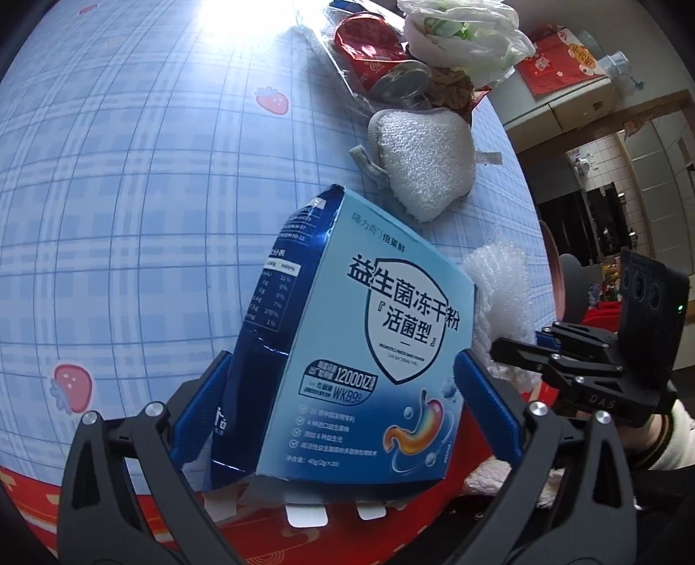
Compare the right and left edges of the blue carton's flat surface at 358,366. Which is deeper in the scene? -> Right.
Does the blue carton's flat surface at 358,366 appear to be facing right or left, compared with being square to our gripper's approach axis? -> Right.
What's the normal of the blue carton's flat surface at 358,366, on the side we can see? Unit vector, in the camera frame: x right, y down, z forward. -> x=0.52, y=-0.23, z=-0.82
